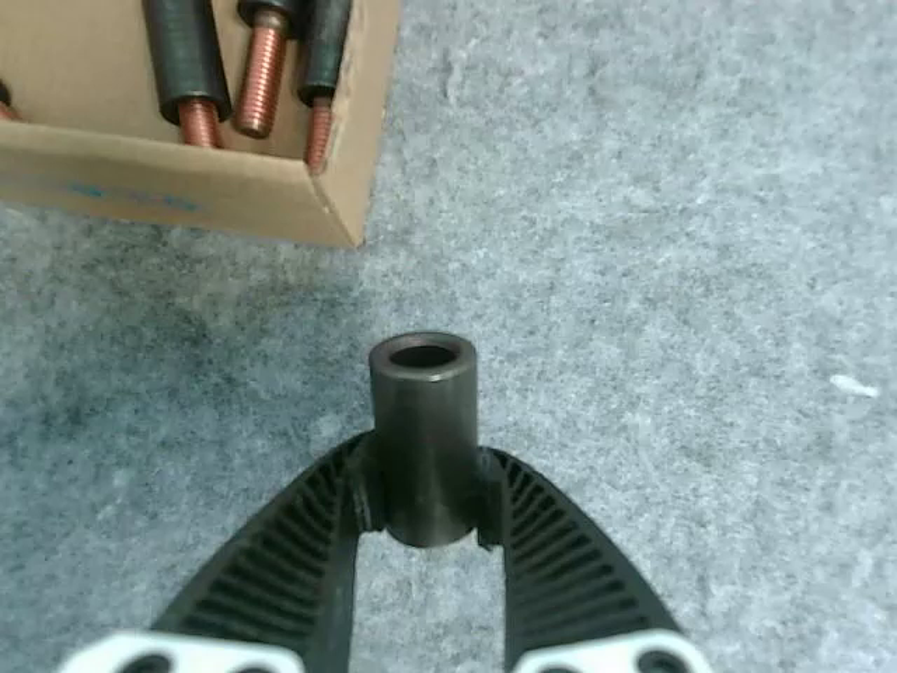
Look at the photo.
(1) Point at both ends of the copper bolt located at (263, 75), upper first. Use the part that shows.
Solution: (274, 9) and (252, 137)
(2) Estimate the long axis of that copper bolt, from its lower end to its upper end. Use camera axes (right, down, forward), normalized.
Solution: (0.20, -0.98, -0.09)
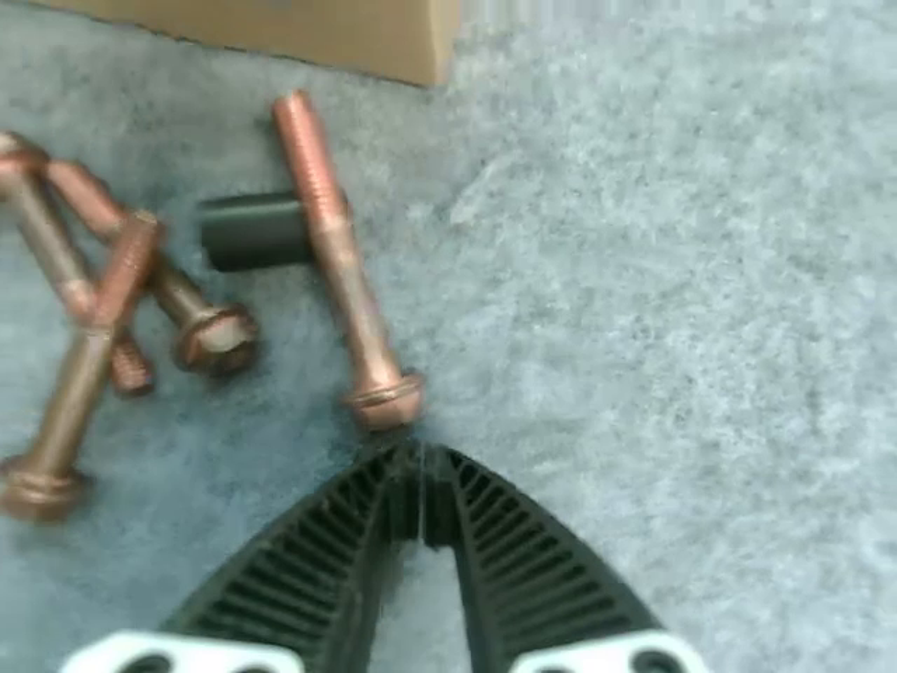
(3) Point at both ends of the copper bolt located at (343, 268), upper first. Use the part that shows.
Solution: (289, 93) and (392, 428)
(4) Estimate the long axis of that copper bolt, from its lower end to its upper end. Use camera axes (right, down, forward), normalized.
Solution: (-0.30, -0.95, 0.04)
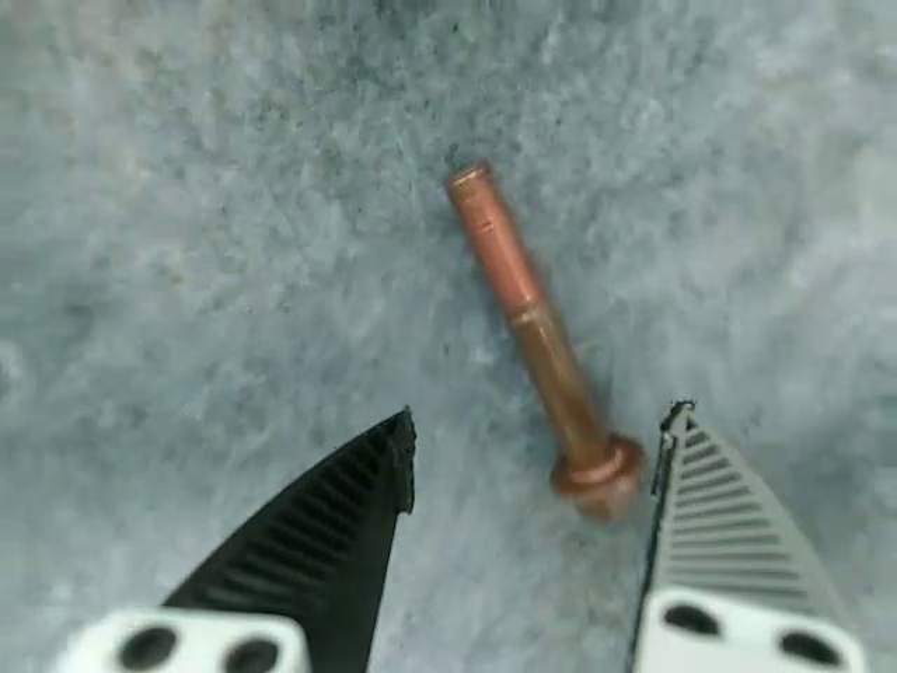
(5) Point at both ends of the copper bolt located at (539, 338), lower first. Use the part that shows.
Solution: (618, 514) and (464, 169)
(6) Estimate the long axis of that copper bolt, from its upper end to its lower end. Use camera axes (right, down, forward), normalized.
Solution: (0.42, 0.88, 0.20)
